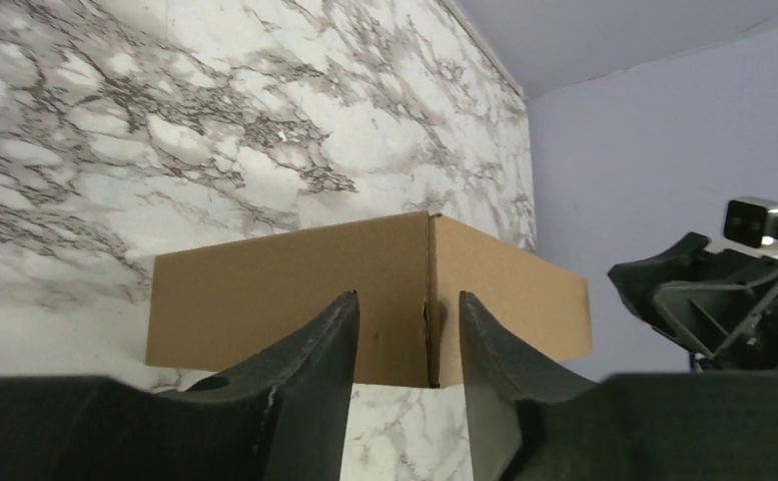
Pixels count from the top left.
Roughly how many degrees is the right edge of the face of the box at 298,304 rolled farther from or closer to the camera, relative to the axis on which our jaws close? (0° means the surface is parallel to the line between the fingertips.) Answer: Closer by 32°
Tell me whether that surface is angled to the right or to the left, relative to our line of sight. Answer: Left
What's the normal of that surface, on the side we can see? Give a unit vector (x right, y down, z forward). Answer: (-0.59, -0.15, -0.80)
